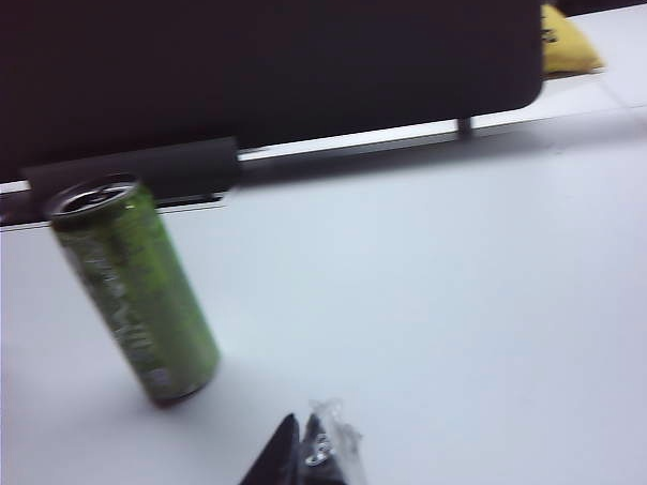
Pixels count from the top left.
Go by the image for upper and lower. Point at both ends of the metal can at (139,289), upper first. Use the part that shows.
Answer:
(86,181) and (190,393)
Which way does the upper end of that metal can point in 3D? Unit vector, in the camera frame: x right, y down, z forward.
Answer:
[-0.22, -0.85, -0.48]
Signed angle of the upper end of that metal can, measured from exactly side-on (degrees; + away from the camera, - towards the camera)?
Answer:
-28
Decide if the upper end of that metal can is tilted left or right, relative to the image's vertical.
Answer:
Left.
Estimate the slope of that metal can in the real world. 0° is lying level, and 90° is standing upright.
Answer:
90°.
